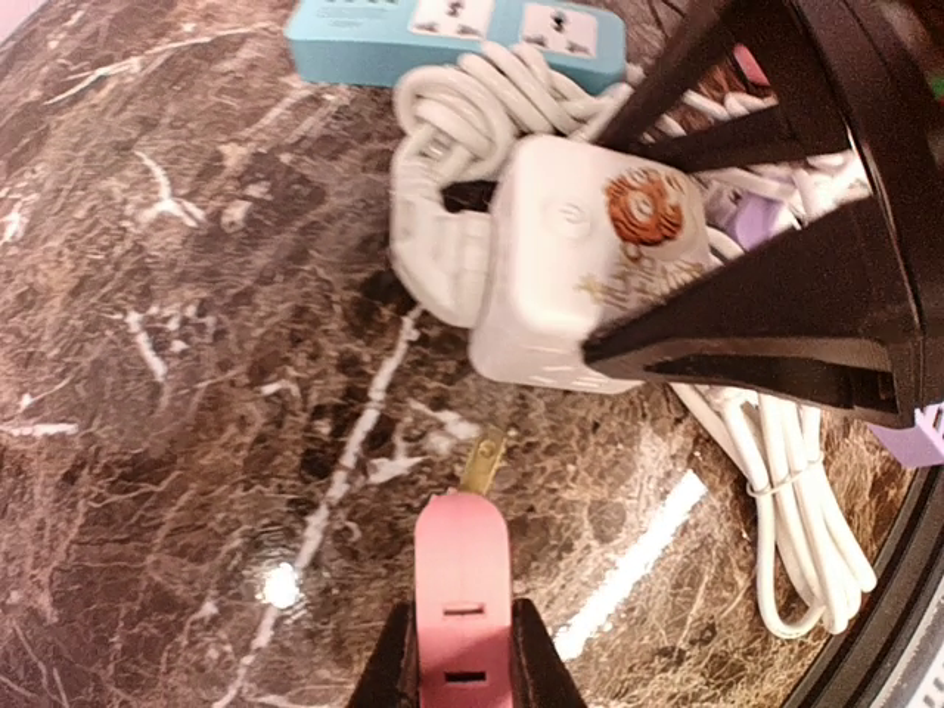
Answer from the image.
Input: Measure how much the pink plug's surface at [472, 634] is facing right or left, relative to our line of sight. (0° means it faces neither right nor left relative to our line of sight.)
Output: 4 degrees right
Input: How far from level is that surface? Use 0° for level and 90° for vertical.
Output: 6 degrees
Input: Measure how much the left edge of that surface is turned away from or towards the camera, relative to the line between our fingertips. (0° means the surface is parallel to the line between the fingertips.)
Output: 3 degrees towards
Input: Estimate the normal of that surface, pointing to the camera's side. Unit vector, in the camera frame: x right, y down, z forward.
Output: [0.06, -0.33, -0.94]
